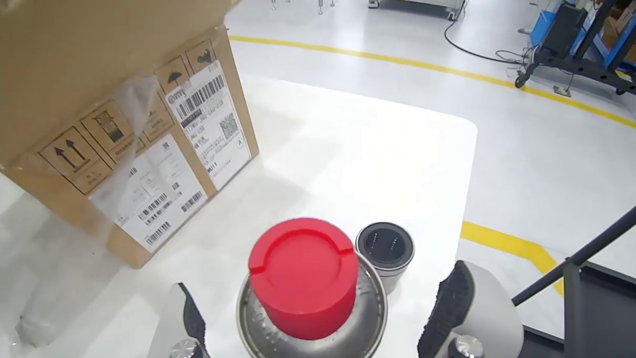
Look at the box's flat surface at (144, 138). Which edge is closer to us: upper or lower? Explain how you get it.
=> Normal (right, down, forward): x=0.86, y=0.36, z=-0.37
Result: The upper edge
